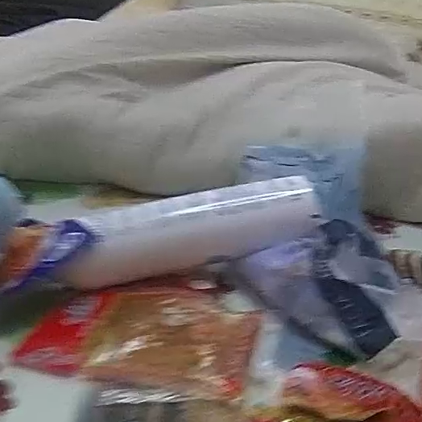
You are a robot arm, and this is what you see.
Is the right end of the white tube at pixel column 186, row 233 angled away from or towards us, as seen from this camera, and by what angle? 5 degrees away
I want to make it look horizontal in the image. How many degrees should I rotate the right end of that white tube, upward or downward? turn it 15 degrees down
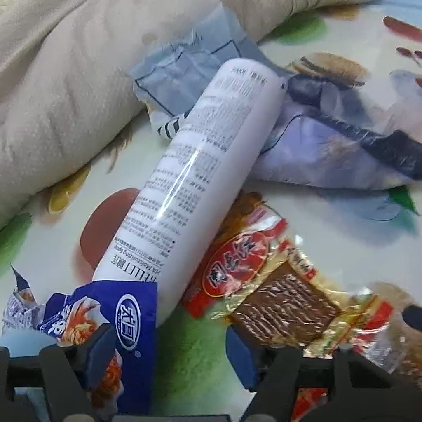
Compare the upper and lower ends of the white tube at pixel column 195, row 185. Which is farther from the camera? upper
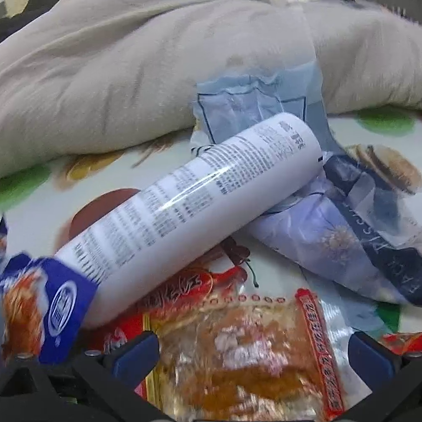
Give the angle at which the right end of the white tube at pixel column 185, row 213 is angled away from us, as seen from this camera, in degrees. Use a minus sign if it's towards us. 10
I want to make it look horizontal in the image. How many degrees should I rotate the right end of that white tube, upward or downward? turn it 35 degrees down
